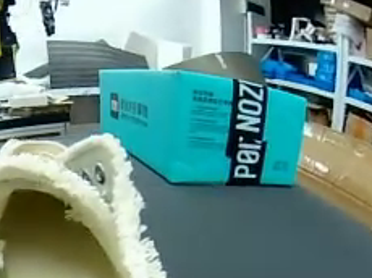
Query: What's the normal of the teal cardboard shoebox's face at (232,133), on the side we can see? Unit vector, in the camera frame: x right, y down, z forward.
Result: x=0.46, y=0.22, z=-0.86
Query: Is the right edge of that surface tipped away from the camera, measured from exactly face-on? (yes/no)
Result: yes
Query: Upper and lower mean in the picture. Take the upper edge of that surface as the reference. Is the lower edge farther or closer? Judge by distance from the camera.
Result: farther
